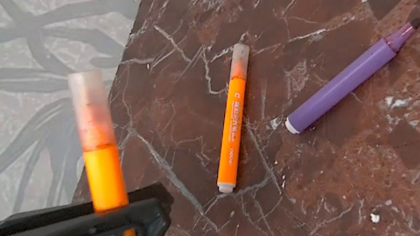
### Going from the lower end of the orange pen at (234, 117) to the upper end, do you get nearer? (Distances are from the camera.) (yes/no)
no

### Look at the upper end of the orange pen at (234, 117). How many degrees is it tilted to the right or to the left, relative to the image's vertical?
6° to the right

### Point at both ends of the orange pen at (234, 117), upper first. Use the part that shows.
(241, 43) and (226, 193)

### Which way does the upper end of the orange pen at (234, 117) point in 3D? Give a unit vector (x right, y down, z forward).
[0.12, -0.92, 0.37]

